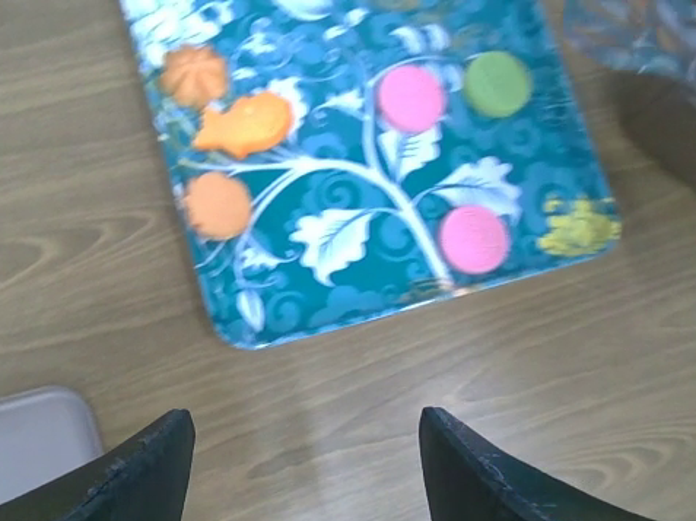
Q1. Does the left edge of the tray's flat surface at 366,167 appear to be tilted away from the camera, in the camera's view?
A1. No

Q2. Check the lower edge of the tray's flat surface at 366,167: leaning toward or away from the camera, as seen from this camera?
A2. Toward

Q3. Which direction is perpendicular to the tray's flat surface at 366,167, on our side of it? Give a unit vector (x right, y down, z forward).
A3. (0.19, -0.31, -0.93)

